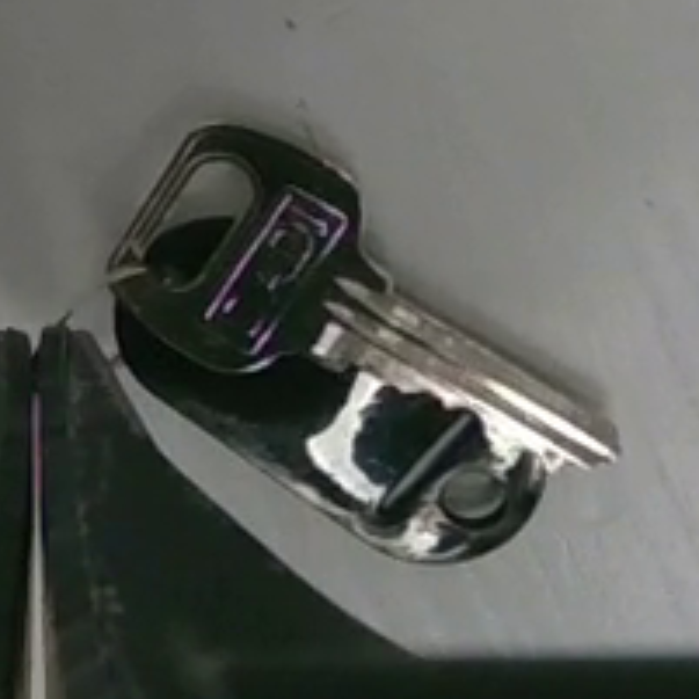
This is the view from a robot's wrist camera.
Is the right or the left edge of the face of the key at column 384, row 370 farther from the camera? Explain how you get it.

Normal (right, down, forward): [0.13, 0.42, -0.90]
Result: right

